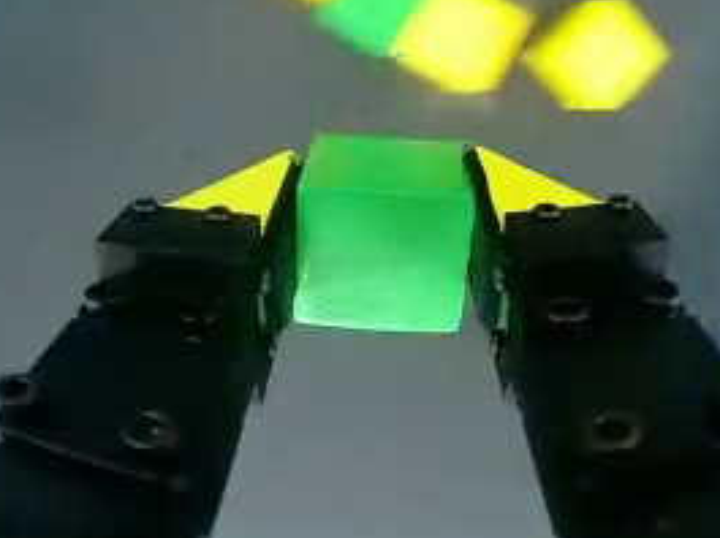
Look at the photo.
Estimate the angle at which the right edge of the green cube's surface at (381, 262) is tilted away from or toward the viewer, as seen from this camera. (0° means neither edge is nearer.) toward by 5 degrees
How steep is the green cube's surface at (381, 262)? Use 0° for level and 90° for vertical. 13 degrees
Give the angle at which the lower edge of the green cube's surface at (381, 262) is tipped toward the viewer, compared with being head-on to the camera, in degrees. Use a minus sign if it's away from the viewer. -31
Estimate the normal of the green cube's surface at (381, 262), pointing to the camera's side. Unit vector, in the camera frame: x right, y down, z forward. (-0.11, 0.53, -0.84)
